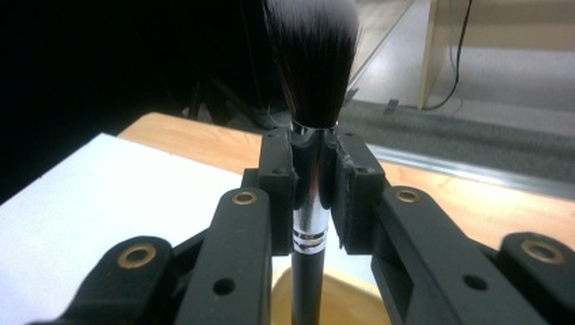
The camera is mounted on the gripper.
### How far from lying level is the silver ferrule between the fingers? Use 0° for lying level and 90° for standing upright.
63°

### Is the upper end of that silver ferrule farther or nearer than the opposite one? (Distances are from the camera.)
Nearer

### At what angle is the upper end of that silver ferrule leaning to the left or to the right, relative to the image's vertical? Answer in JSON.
{"direction": "right", "degrees": 2}

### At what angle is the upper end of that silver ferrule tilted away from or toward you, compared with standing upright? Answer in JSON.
{"direction": "away", "degrees": 26}

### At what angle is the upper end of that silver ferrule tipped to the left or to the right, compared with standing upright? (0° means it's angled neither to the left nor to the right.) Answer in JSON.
{"direction": "right", "degrees": 10}

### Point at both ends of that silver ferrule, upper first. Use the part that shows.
x=315, y=122 and x=311, y=254

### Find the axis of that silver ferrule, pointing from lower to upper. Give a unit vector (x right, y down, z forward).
[0.00, -0.94, -0.34]

